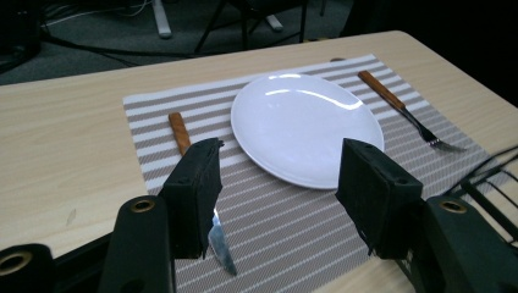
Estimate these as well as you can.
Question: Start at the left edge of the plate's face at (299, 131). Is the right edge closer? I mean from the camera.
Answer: No

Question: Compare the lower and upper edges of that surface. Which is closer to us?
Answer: Lower

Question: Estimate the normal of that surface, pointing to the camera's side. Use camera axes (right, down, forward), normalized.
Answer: [0.14, -0.62, -0.78]

